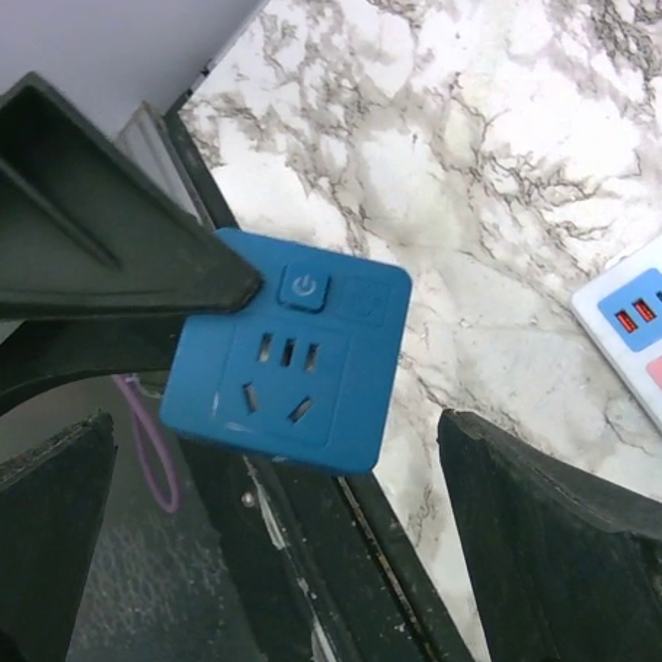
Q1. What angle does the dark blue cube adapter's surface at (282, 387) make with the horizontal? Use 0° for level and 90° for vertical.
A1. 36 deg.

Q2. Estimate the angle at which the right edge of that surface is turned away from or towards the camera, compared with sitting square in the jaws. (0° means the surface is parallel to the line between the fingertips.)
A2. 1 deg away.

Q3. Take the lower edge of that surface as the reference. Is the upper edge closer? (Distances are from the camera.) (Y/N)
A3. N

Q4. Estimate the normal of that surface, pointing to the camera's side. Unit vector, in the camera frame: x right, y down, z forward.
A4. x=0.04, y=-0.25, z=-0.97

